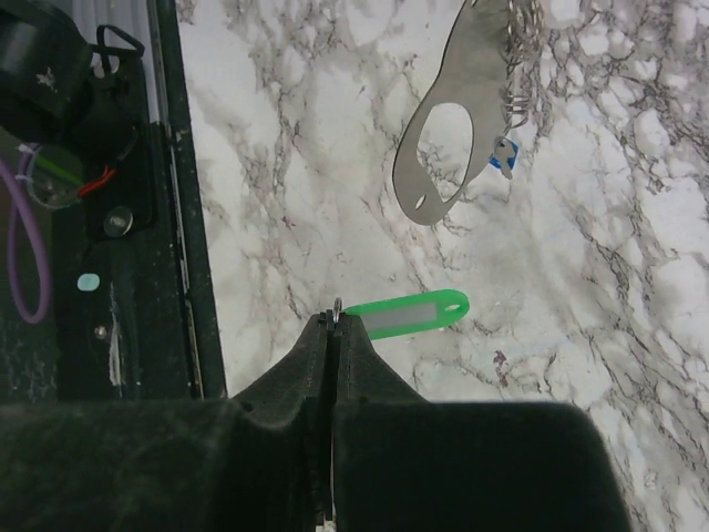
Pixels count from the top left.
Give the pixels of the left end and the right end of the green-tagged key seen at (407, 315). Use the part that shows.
(346, 325) and (469, 304)
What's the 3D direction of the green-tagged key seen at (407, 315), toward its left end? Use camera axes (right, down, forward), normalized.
x=-0.99, y=0.17, z=0.02
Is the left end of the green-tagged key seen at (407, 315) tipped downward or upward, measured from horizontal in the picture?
Down.
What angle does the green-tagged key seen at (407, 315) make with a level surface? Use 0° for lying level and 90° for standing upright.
8°.
